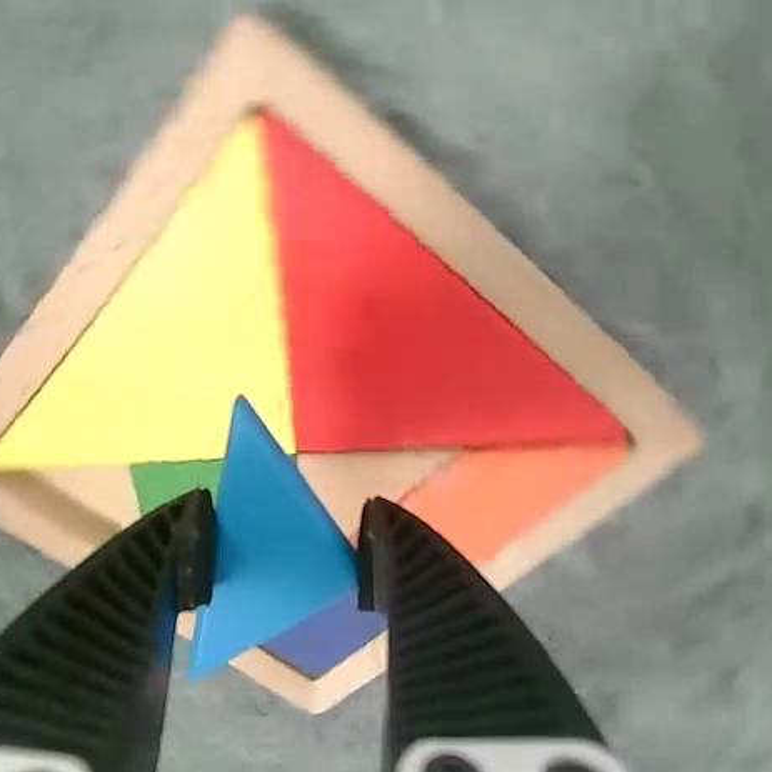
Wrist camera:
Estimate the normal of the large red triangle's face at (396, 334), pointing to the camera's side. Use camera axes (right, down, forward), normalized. [0.02, 0.45, -0.89]
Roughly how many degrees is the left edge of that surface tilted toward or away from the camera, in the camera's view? Toward the camera by 2 degrees
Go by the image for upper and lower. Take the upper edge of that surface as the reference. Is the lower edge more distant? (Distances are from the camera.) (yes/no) Yes
